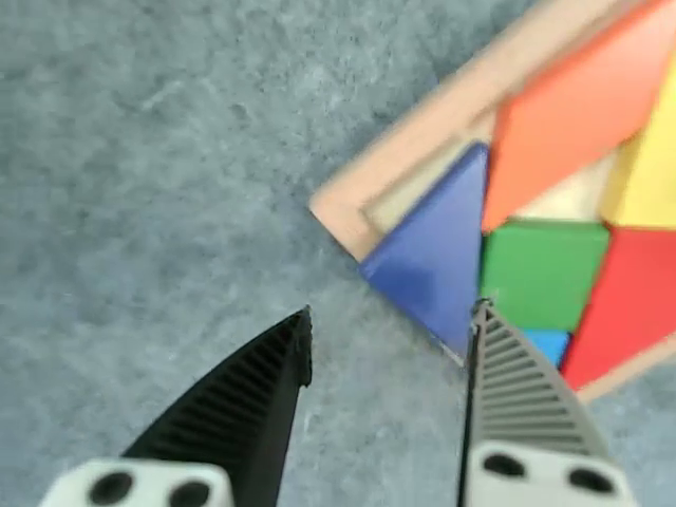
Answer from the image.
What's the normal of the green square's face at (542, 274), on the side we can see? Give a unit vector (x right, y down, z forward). (-0.01, 0.49, -0.87)
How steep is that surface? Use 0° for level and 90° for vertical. 1 degree
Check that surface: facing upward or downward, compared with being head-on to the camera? down
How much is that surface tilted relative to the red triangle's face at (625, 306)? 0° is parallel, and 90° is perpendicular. 1 degree
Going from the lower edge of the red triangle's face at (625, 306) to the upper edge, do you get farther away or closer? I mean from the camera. closer
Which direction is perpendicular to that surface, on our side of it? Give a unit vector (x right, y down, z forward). (0.01, 0.50, -0.87)
